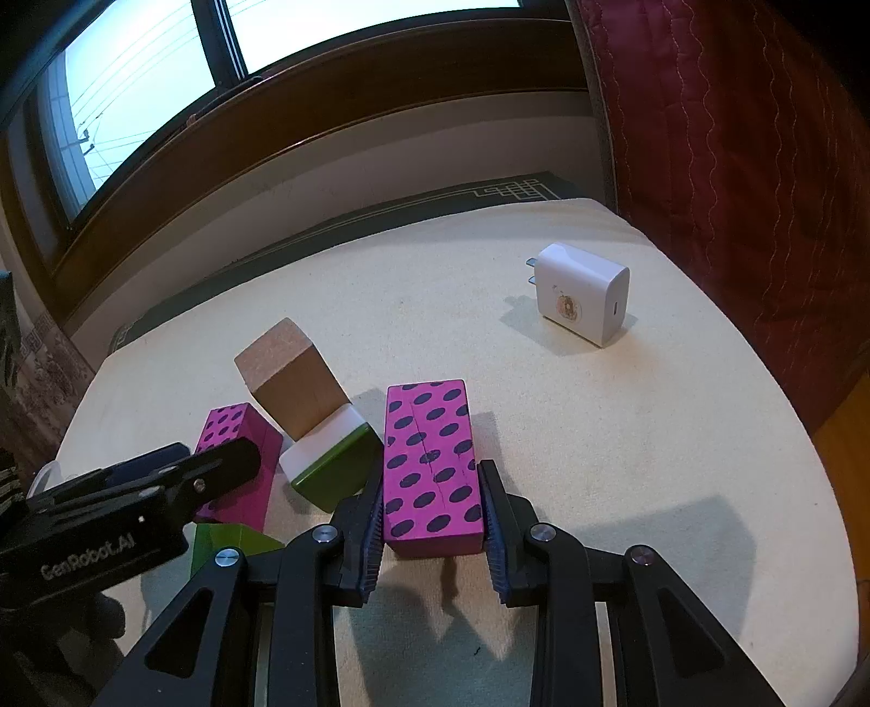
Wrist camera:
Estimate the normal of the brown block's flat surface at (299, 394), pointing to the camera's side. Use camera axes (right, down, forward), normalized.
x=0.62, y=0.40, z=-0.67
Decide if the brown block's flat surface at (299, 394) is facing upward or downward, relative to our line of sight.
down
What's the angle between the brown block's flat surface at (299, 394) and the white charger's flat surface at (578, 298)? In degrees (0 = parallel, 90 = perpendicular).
89 degrees
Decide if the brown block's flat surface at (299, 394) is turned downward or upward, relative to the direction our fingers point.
down
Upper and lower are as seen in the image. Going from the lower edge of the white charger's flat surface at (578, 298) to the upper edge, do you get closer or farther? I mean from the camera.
closer
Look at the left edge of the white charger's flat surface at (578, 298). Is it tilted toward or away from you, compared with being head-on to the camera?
away
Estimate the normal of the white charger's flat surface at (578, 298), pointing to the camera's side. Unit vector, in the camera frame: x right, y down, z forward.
x=-0.73, y=0.58, z=-0.36
